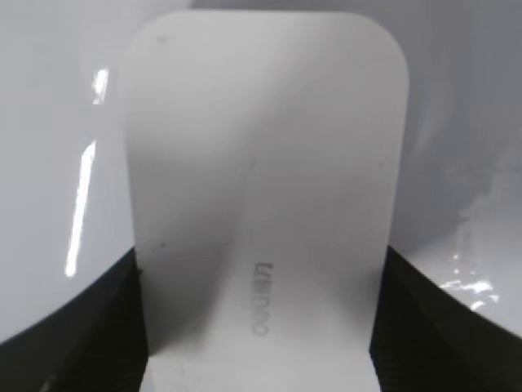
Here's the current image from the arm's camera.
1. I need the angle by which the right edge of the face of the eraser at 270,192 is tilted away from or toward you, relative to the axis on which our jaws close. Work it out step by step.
Normal (right, down, forward): (0.01, 0.33, -0.94)
Line between the fingertips: (1.00, -0.01, 0.02)
Result: 1° toward me
